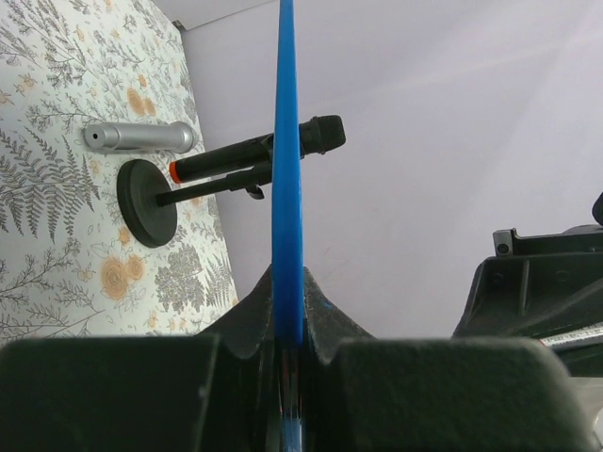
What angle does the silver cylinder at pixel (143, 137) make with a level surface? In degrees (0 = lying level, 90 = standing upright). 4°.
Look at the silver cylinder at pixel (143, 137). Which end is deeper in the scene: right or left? Right.
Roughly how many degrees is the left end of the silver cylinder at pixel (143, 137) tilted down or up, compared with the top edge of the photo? 1° up.
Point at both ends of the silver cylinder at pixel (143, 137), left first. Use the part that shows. (84, 136) and (196, 139)
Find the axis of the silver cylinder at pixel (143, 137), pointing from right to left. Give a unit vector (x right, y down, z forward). (-0.14, 0.21, -0.97)
